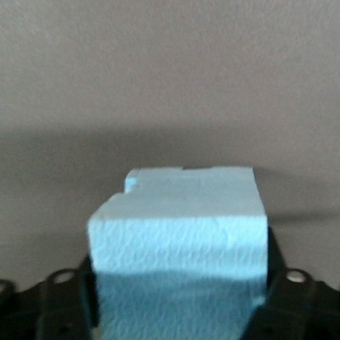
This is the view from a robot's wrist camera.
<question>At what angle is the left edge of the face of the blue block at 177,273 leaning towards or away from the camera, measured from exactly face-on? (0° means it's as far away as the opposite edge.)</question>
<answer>5 deg away</answer>
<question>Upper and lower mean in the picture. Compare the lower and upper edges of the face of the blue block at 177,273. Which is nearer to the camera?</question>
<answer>Upper</answer>
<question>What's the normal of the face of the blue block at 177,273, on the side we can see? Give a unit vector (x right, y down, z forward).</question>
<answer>x=-0.10, y=0.26, z=-0.96</answer>
